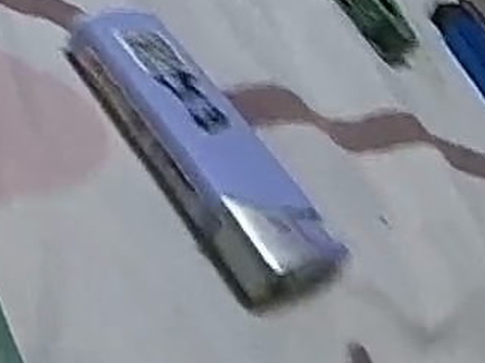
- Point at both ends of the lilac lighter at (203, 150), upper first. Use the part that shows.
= (95, 11) and (306, 293)
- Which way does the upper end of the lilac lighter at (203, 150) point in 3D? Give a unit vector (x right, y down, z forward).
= [-0.54, -0.73, 0.42]
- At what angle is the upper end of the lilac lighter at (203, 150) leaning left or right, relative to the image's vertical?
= 37 degrees left
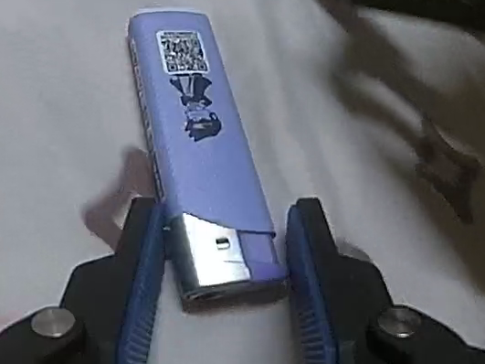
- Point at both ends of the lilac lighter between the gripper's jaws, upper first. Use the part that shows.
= (165, 5) and (238, 296)
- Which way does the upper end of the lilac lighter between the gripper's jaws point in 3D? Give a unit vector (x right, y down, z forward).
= [-0.25, -0.89, 0.37]
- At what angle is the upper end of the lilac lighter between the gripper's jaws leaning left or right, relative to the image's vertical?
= 14 degrees left
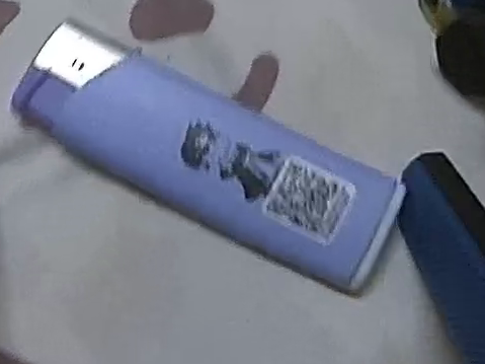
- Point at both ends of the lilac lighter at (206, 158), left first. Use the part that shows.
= (32, 60) and (384, 246)
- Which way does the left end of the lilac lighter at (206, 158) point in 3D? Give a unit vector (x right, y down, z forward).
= [-0.88, -0.47, 0.08]
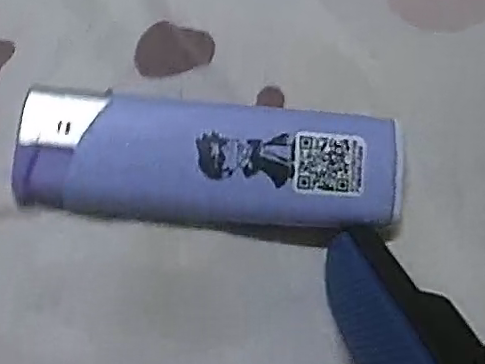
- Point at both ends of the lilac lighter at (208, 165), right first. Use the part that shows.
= (401, 180) and (14, 144)
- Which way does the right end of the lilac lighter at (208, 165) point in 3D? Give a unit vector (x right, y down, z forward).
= [0.99, 0.09, 0.11]
